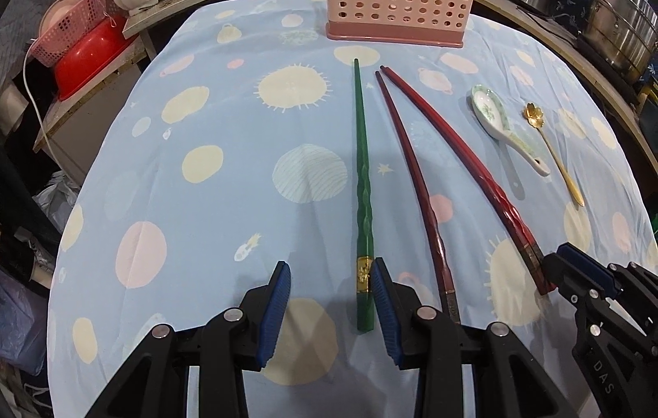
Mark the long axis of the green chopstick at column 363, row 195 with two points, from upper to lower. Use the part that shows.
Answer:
column 356, row 58 and column 363, row 333
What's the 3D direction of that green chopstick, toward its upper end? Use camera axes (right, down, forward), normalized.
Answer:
[0.05, -0.88, 0.47]
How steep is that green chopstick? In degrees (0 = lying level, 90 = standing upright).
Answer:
1 degree
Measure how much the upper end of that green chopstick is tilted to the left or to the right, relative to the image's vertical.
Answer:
1 degree left
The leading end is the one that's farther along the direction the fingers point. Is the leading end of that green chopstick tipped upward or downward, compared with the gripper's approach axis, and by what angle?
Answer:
45 degrees up
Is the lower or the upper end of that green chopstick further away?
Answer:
upper
